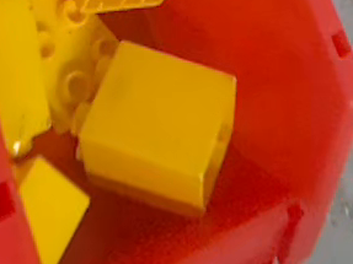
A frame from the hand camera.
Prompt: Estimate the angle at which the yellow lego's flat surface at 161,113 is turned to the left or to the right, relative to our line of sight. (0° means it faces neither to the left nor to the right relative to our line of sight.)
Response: 0 degrees

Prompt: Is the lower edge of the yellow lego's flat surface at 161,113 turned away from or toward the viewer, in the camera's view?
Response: toward

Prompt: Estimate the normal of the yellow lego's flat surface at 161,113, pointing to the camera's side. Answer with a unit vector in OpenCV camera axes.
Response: (0.01, -0.39, -0.92)

